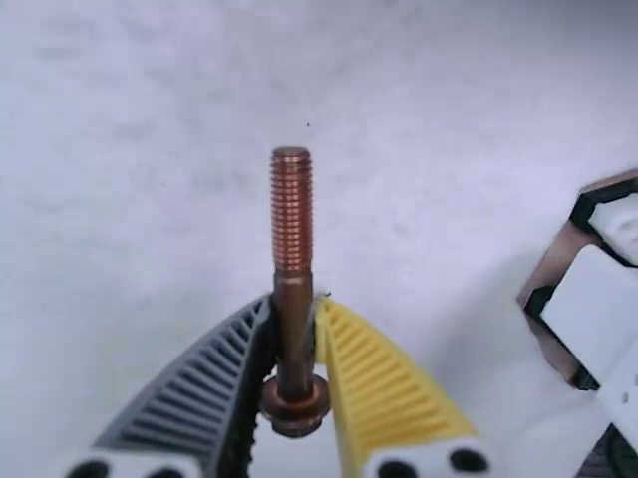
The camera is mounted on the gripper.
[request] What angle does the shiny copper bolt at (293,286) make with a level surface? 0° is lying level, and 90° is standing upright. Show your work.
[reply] Ends: upper (291,147); lower (295,436)
Axis, lower to upper (right, down, forward): (0.00, -0.97, -0.26)
Up: (0.11, 0.45, -0.89)
Result: 12 degrees.
